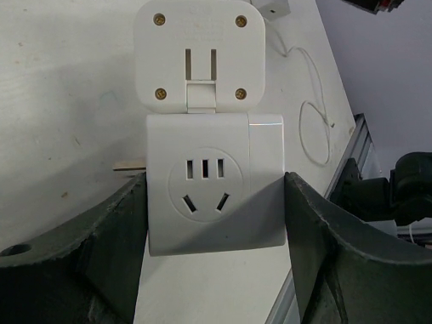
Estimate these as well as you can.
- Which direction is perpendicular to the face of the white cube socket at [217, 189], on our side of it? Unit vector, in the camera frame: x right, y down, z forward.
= [0.10, 0.10, -0.99]
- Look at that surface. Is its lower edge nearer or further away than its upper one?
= further away
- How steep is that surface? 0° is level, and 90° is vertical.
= 49°
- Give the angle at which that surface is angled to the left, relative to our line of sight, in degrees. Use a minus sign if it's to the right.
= -6
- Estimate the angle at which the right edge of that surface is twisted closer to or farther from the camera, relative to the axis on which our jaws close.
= farther from the camera by 9°
